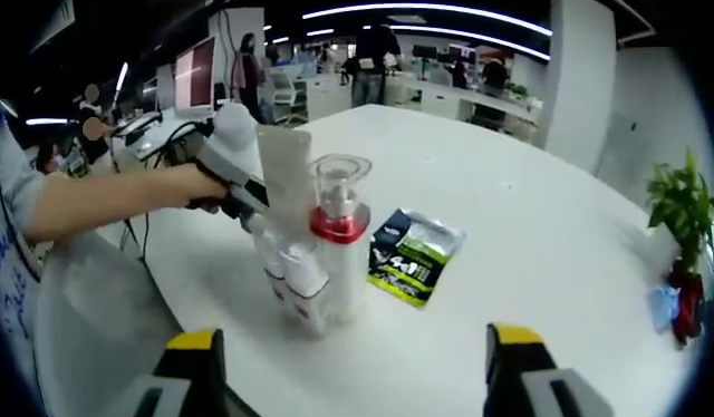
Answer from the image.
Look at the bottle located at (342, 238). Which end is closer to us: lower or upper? upper
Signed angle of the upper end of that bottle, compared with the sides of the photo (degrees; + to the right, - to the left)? -6
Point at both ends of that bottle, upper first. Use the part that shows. (334, 154) and (352, 321)
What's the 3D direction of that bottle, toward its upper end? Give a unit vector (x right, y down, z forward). x=-0.05, y=-0.88, z=-0.47
